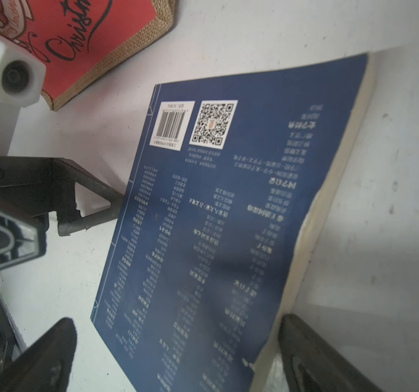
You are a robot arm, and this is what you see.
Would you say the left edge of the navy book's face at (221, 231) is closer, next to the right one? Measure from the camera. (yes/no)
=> No
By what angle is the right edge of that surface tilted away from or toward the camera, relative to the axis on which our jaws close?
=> Toward by 43 degrees
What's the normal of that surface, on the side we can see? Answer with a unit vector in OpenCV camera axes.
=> [-0.51, -0.16, -0.85]
